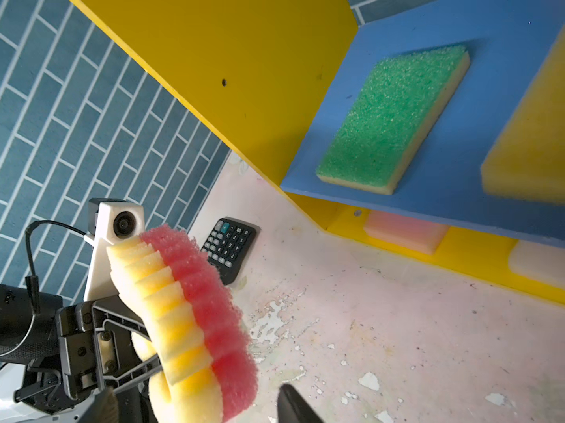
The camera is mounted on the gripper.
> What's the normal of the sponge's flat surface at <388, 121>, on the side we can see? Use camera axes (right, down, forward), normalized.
[-0.56, -0.42, -0.71]
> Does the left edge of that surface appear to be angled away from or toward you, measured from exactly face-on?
Away from me.
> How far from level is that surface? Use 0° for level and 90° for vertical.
4 degrees.
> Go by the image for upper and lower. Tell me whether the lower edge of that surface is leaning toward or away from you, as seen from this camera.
Toward me.
